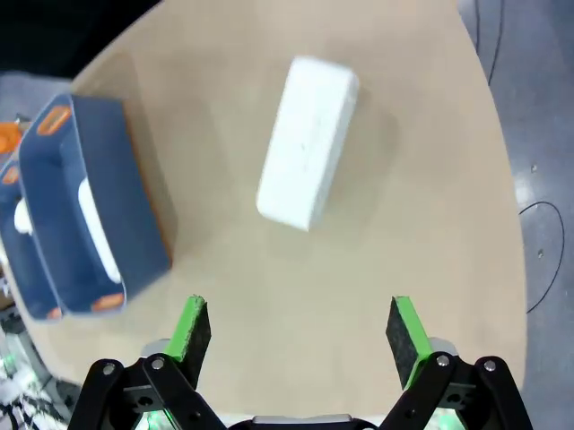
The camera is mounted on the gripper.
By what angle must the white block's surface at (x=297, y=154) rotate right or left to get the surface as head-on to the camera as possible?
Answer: turn it right by 18°
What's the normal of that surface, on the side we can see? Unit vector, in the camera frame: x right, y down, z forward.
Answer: [-0.33, 0.23, -0.92]
